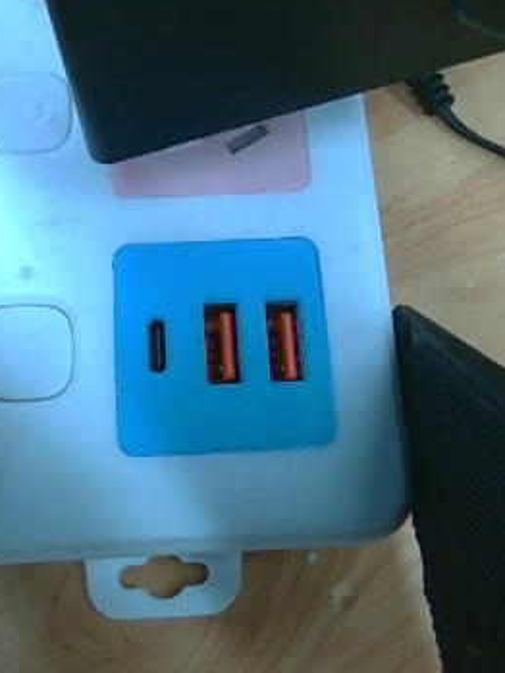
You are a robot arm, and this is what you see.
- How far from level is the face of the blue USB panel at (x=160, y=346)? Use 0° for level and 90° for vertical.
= 1°
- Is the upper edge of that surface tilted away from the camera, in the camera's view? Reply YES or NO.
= YES
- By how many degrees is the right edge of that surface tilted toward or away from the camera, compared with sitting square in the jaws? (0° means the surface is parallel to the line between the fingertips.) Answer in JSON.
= {"direction": "away", "degrees": 1}
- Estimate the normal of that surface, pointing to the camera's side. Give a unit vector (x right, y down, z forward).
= (0.12, -0.20, -0.97)
